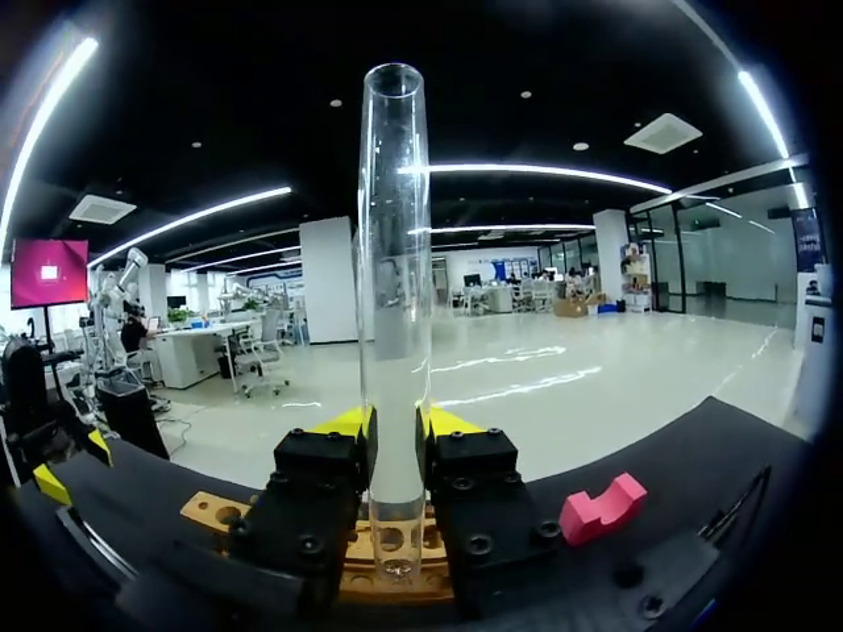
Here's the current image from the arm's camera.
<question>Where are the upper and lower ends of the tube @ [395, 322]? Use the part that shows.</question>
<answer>[395, 63] and [400, 580]</answer>
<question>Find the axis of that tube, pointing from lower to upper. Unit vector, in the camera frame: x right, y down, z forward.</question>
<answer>[0.00, -1.00, -0.05]</answer>
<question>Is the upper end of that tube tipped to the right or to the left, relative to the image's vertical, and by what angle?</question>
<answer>1 degree left</answer>
